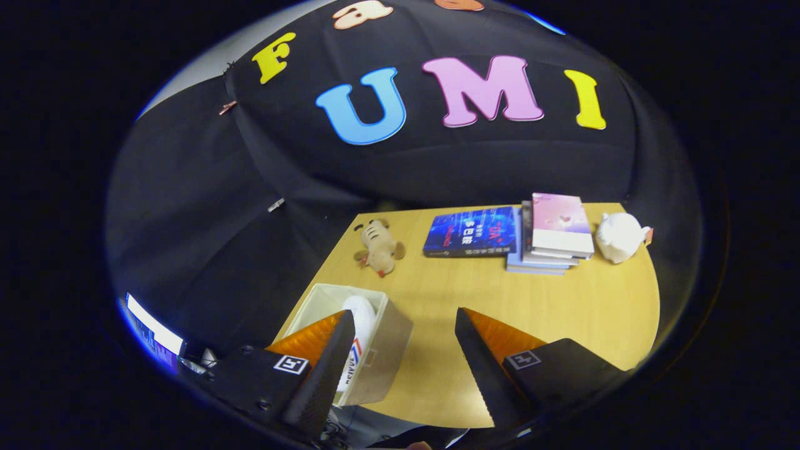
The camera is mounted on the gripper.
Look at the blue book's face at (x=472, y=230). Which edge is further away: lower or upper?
upper
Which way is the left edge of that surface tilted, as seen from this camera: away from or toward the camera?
away
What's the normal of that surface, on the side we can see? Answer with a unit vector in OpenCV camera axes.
x=-0.45, y=-0.74, z=-0.50
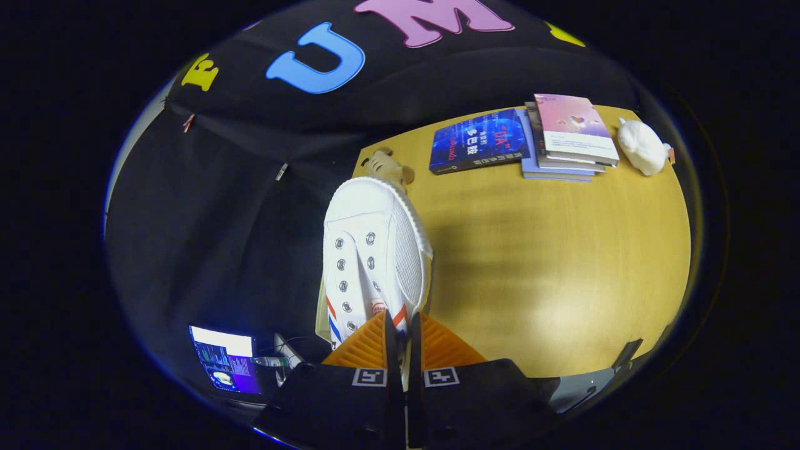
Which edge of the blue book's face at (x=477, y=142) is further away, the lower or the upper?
upper
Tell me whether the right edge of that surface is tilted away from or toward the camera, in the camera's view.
toward
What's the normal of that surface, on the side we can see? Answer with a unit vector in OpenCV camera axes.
x=-0.71, y=-0.32, z=-0.63
